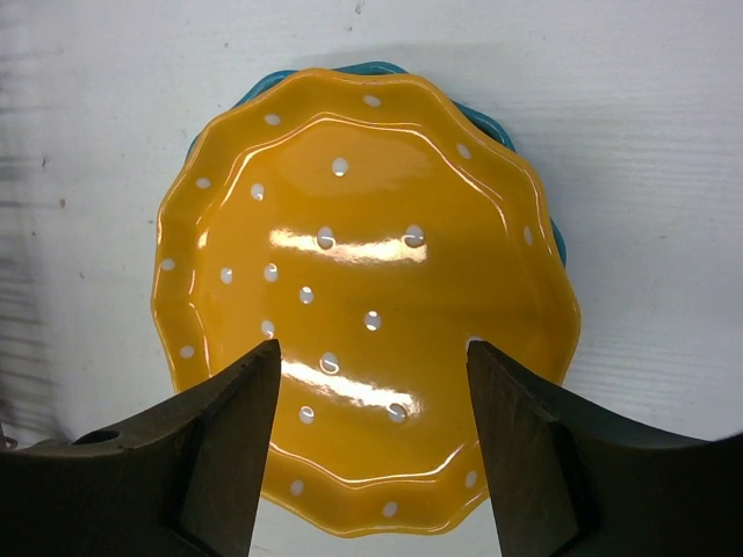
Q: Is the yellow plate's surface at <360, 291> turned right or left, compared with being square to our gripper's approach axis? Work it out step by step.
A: Normal (right, down, forward): [-0.37, 0.18, -0.91]
Fingers: [0.00, -0.74, 0.67]
Result: left
